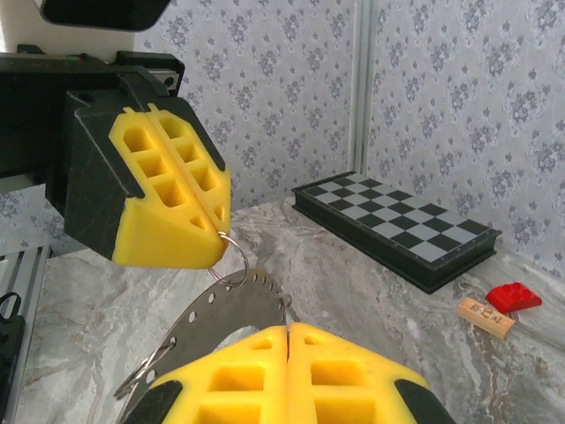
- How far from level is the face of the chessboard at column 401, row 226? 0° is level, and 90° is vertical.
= 0 deg.
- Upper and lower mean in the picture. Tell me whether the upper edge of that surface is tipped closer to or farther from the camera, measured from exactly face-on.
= Farther.
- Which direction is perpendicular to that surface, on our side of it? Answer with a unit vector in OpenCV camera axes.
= [-0.04, -0.89, -0.46]
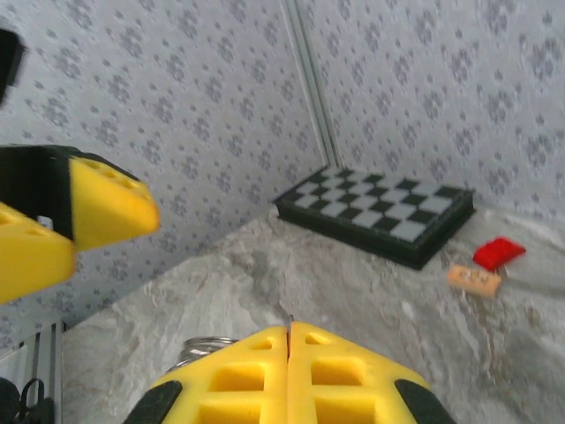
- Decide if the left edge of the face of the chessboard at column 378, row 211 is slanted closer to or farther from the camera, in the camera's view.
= Farther.
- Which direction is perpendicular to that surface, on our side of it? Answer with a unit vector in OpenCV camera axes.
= [-0.30, -0.83, -0.47]
